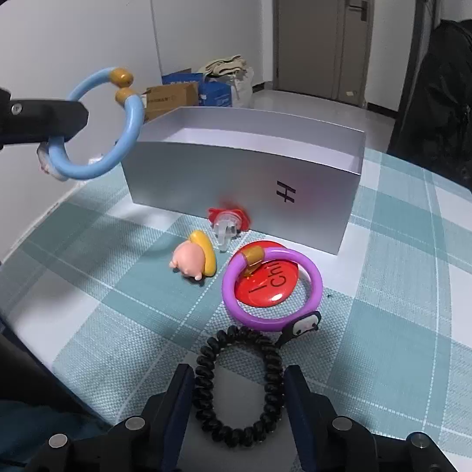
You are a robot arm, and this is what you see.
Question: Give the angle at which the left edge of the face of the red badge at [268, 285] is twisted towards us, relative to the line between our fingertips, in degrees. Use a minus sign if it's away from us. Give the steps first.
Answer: Normal (right, down, forward): x=-0.13, y=-0.49, z=-0.86
Line between the fingertips: x=1.00, y=0.00, z=-0.01
Result: -7

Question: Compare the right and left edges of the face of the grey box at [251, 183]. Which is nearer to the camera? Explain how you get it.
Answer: Normal (right, down, forward): x=-0.41, y=0.61, z=-0.68
Result: Right.

